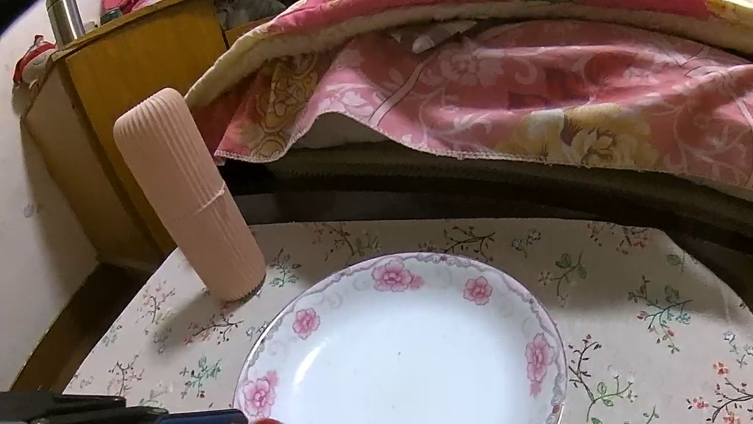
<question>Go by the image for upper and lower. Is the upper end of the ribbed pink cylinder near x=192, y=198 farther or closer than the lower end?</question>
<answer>closer</answer>
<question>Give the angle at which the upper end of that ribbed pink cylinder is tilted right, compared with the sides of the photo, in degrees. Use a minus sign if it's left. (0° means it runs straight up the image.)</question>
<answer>-29</answer>
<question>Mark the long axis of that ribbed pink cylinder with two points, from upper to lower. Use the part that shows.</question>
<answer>x=142, y=101 and x=250, y=294</answer>
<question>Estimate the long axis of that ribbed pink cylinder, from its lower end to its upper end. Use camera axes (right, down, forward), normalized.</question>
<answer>(-0.24, -0.82, -0.52)</answer>
